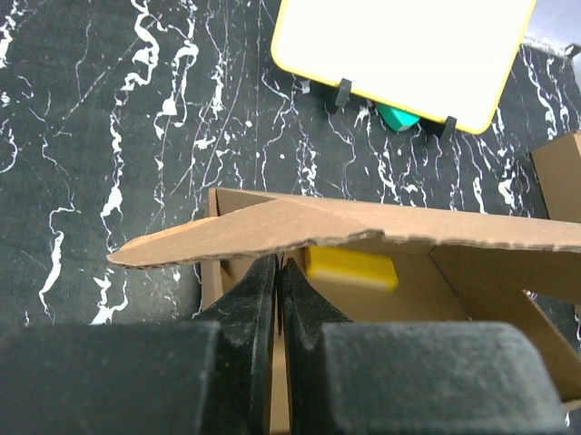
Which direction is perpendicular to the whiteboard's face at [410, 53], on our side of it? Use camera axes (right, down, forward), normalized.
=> [0.26, 0.27, -0.93]
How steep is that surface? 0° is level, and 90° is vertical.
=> 33°
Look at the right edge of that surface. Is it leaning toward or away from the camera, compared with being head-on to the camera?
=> Away
